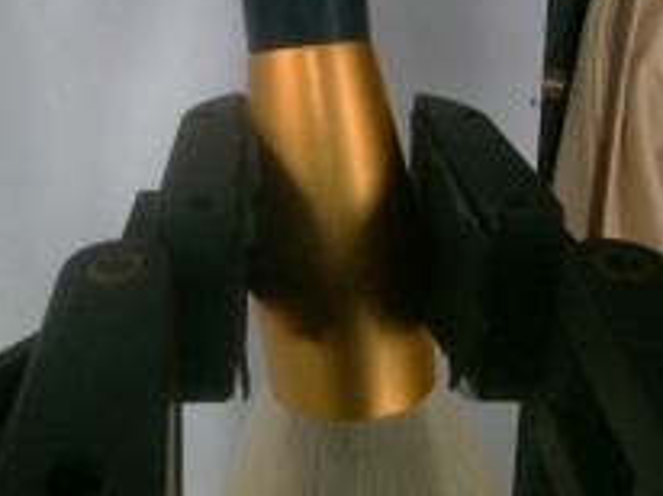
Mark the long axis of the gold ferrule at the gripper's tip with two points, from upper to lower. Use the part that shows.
(315, 43) and (364, 417)
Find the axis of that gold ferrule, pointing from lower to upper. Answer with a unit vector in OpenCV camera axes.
(-0.12, -0.93, -0.36)
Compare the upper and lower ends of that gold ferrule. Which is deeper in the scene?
lower
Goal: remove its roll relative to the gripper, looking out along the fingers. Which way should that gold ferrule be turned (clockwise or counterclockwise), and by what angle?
turn it 8 degrees clockwise
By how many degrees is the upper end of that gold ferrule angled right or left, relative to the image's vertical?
8 degrees left
